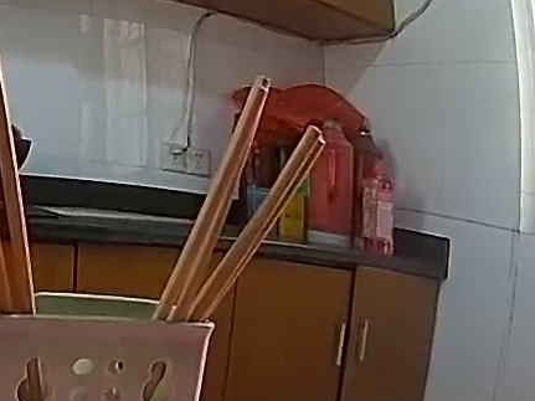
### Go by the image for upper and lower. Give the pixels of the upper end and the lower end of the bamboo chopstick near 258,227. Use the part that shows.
320,130 and 191,324

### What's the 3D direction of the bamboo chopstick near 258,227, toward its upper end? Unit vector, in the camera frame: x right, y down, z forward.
[0.58, -0.81, 0.09]

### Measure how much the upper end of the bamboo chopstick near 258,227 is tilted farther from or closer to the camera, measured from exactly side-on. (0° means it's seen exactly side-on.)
Farther from the camera by 3 degrees.

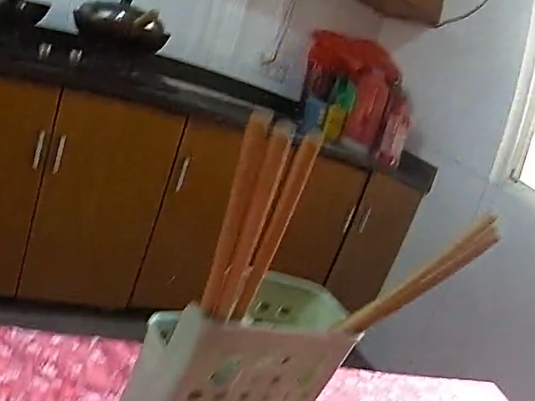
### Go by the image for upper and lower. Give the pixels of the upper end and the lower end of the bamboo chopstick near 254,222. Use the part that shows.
284,125 and 219,318

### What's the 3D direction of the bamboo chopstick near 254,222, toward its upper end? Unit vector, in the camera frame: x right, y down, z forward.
[0.27, -0.73, -0.62]

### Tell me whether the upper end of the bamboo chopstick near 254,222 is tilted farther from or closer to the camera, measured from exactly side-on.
Closer to the camera.

